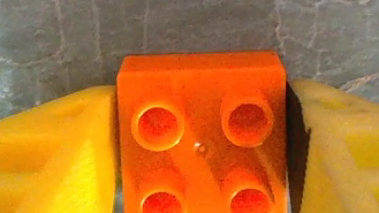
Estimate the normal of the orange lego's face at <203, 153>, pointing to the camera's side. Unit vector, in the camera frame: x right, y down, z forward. [-0.01, 0.35, -0.94]
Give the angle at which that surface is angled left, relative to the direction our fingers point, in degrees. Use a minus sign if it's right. -3
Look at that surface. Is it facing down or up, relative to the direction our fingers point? up
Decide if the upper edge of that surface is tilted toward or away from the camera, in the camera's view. toward
